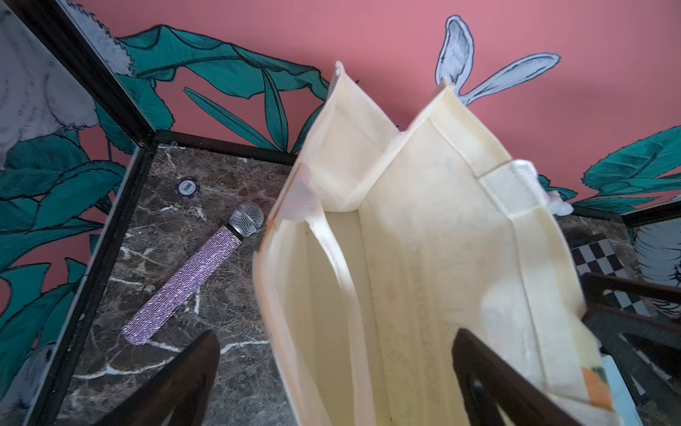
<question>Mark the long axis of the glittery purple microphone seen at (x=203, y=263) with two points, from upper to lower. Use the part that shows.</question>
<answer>(x=258, y=206) and (x=127, y=340)</answer>
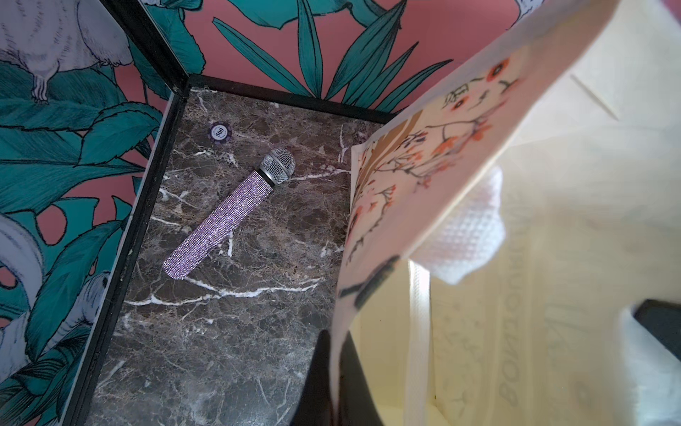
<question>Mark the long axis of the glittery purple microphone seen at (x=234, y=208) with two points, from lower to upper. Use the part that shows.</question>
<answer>(x=169, y=276) and (x=289, y=151)</answer>
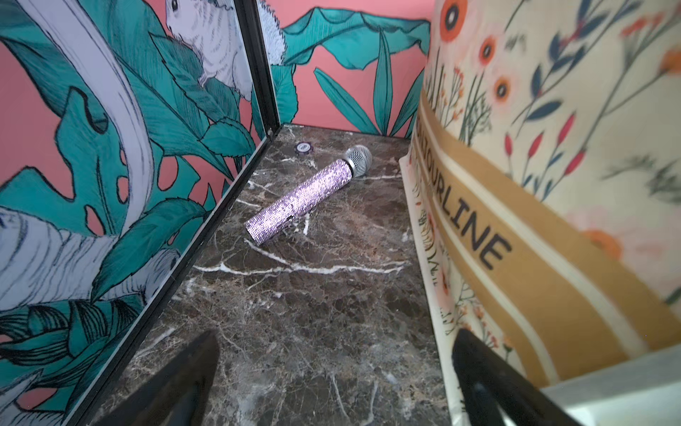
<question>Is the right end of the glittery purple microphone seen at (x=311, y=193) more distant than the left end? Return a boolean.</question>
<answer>true</answer>
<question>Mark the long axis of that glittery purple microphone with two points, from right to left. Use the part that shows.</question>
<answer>(x=369, y=151) and (x=251, y=236)</answer>
